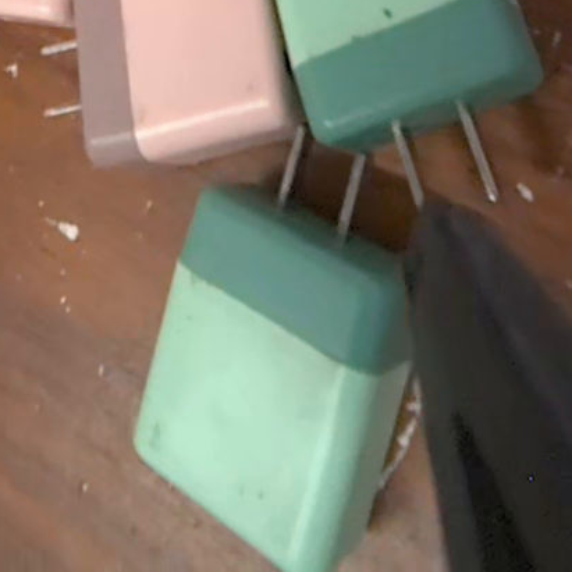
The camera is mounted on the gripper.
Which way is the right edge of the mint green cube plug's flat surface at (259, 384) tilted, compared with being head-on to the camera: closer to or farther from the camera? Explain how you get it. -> Normal (right, down, forward): (-0.40, 0.07, -0.91)
Result: Closer
